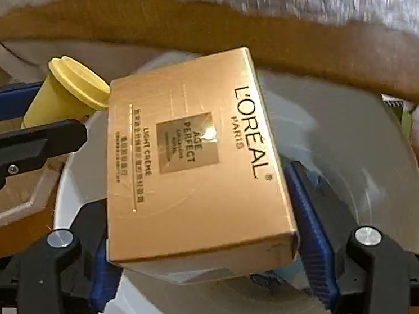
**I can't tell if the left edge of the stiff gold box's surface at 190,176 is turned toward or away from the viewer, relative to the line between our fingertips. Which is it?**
Away from the viewer.

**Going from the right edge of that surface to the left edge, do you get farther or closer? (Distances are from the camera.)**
Farther.

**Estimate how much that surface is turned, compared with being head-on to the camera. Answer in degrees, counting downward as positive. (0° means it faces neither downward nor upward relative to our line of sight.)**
-20

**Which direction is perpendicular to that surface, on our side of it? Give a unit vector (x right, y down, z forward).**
[-0.19, -0.38, -0.90]

